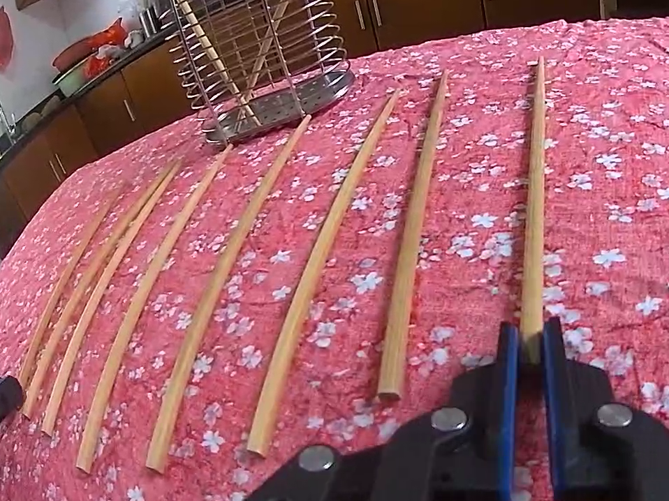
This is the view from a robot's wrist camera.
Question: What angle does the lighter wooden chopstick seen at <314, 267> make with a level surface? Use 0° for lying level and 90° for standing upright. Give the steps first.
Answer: Ends: upper <398, 89>; lower <256, 453>
Axis, lower to upper (right, down, forward): (0.28, -0.69, 0.67)
Up: (-0.38, -0.72, -0.58)
Result: 0 deg

